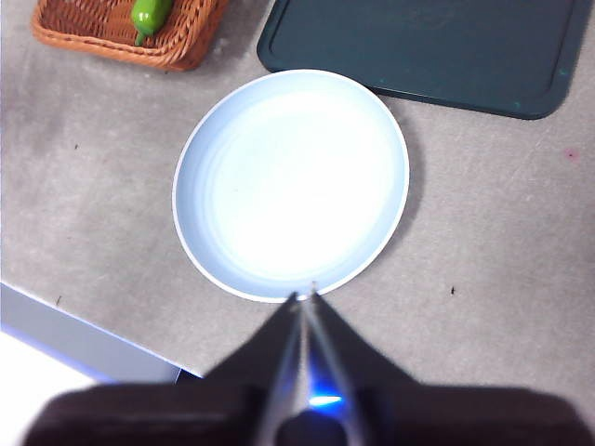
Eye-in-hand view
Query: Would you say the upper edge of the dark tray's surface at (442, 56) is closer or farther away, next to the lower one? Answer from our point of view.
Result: Farther away
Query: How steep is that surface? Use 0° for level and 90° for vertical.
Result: 1 deg
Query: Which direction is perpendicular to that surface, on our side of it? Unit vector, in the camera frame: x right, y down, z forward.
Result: (-0.27, -0.27, -0.92)
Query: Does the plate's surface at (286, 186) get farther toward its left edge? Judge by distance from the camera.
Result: Yep
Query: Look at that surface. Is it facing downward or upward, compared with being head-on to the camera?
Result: Upward
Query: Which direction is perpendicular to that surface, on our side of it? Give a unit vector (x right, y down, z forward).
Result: (-0.27, -0.26, -0.93)
